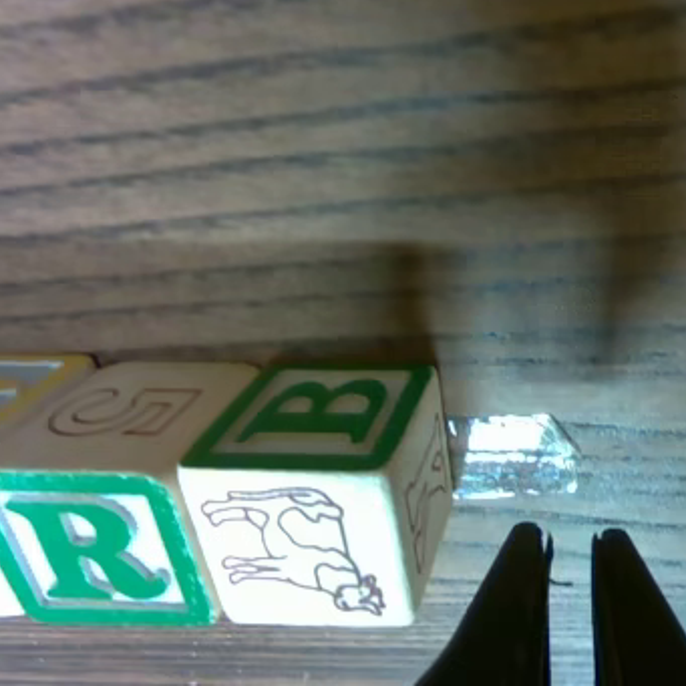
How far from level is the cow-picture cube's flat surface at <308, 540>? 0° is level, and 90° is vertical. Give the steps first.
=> Normal (right, down, forward): [-0.33, 0.42, -0.85]
Up: [-0.34, 0.46, -0.82]
Result: 3 deg
